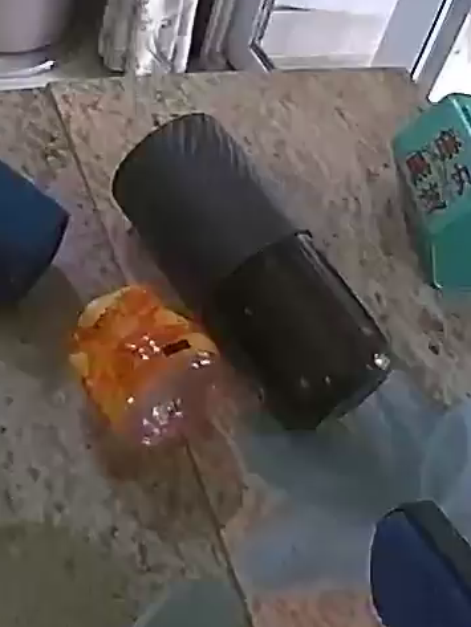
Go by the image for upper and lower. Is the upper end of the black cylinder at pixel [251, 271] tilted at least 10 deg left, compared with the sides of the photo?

Yep.

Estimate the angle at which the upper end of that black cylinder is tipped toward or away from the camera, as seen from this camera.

15 deg away from the camera.

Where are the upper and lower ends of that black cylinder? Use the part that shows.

[151, 132] and [346, 412]

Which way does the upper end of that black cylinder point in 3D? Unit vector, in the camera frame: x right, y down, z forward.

[-0.55, -0.81, 0.22]

